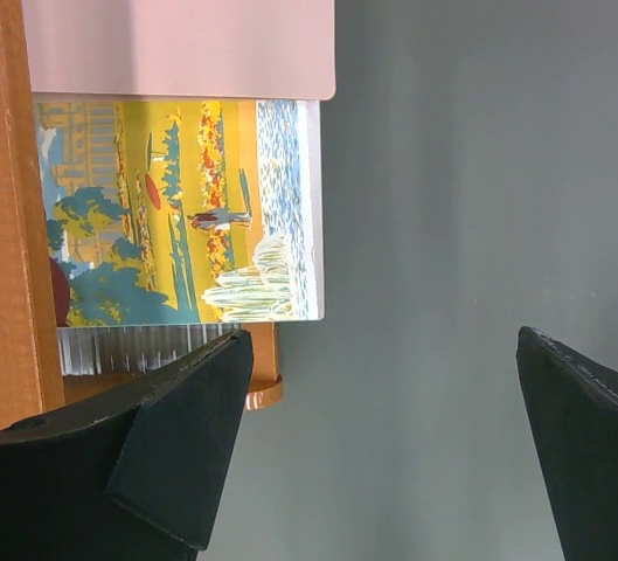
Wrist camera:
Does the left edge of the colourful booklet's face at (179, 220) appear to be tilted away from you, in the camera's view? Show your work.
Normal (right, down, forward): (-0.15, 0.13, -0.98)
Result: yep
